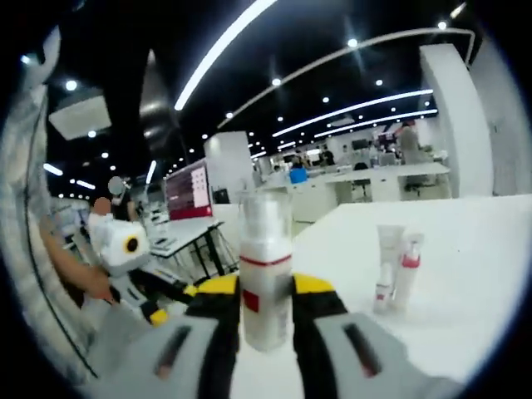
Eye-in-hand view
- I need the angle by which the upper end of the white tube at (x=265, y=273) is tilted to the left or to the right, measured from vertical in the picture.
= 1° to the left
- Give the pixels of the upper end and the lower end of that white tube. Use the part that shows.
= (x=264, y=193) and (x=268, y=351)
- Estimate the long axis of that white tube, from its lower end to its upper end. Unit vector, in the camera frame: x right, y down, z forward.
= [-0.02, -1.00, 0.04]
